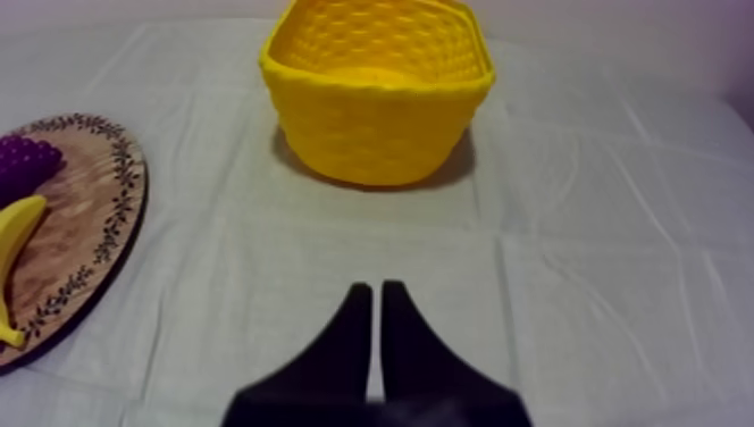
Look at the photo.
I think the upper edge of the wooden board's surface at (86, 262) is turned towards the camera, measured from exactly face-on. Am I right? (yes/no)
no
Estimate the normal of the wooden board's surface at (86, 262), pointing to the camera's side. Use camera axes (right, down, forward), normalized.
(-0.03, -0.69, -0.73)
